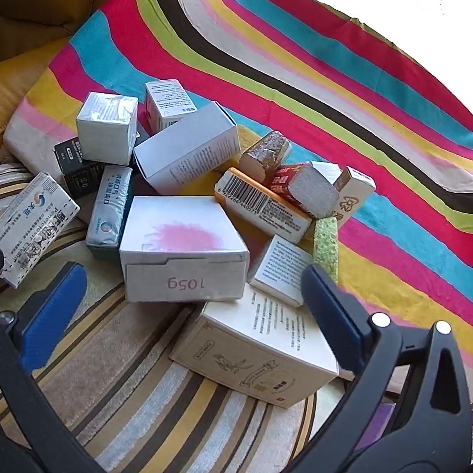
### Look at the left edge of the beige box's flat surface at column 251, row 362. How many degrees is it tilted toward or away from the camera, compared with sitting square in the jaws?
19° away from the camera

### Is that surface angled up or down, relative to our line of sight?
Down

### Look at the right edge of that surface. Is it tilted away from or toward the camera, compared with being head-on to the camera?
Toward the camera

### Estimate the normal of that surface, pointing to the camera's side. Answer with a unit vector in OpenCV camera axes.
[-0.17, 0.32, -0.93]

